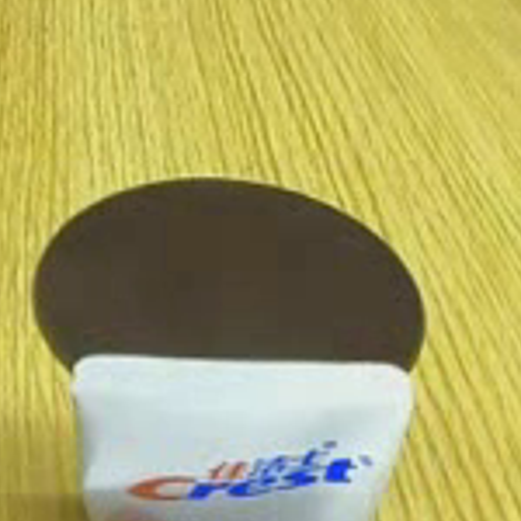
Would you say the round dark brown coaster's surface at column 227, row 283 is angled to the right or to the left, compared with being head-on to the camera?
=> right
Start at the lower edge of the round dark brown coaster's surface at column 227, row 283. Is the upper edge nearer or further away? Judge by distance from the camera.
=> further away
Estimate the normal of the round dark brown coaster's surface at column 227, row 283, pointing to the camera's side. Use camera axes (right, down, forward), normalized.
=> (0.14, -0.75, -0.65)
